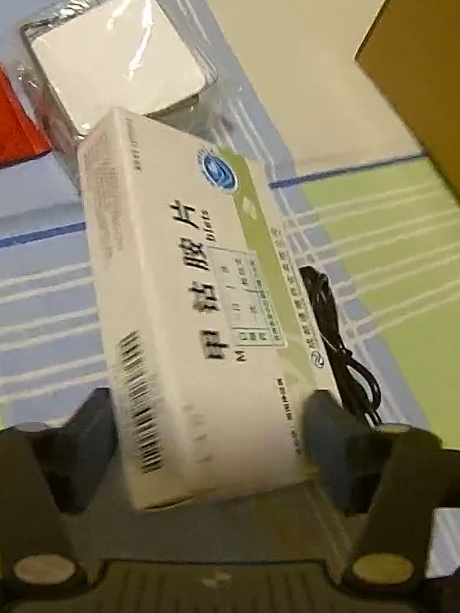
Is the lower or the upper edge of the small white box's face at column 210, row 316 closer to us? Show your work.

Normal (right, down, forward): (0.63, -0.43, -0.65)
Result: lower

